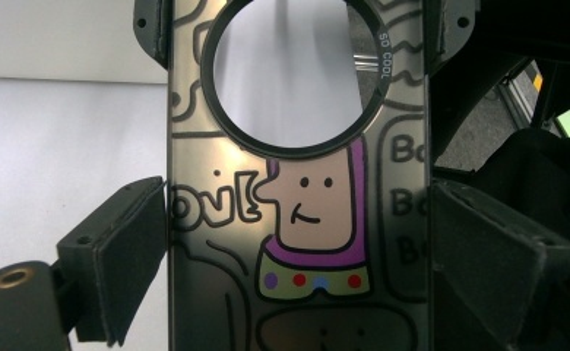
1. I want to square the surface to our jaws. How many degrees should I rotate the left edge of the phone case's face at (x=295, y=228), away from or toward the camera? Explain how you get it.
Normal (right, down, forward): [0.01, -0.04, -1.00]
Line between the fingertips: [1.00, 0.00, 0.08]
Result: turn it 4 deg toward the camera
